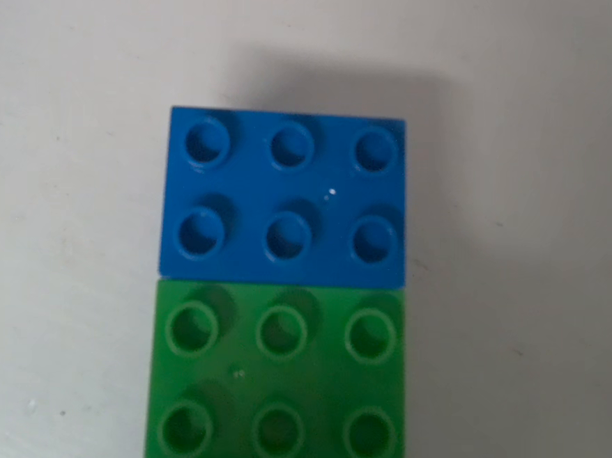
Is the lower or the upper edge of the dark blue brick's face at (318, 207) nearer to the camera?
The lower edge

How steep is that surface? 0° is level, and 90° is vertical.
2 degrees

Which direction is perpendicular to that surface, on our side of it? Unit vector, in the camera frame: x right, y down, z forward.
[0.12, -0.12, -0.99]

